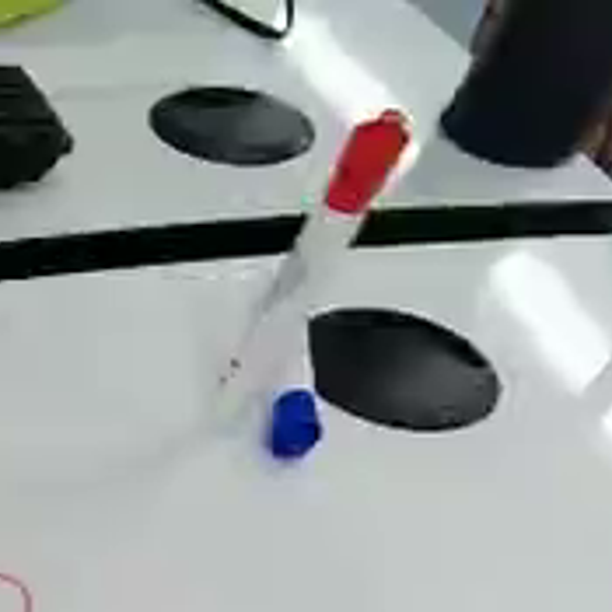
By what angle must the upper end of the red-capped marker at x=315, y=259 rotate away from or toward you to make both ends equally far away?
turn it away from me by 27°
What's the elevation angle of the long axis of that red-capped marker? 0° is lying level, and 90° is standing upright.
87°
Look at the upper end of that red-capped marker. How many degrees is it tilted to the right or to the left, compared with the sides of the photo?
to the right by 28°
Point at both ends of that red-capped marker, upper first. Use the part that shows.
x=392, y=111 and x=243, y=391
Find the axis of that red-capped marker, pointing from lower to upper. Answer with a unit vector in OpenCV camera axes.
x=0.34, y=-0.81, z=-0.47
